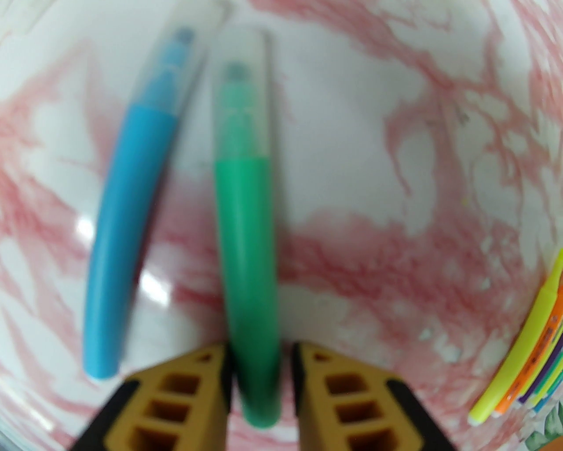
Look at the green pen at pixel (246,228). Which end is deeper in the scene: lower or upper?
Lower
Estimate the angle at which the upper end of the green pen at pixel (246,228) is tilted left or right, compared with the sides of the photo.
3 deg left
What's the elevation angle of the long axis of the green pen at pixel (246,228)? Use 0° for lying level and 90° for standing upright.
4 deg
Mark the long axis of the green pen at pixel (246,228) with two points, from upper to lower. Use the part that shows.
(239,26) and (261,428)
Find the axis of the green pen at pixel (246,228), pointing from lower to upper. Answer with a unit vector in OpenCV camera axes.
[-0.04, -0.99, -0.15]
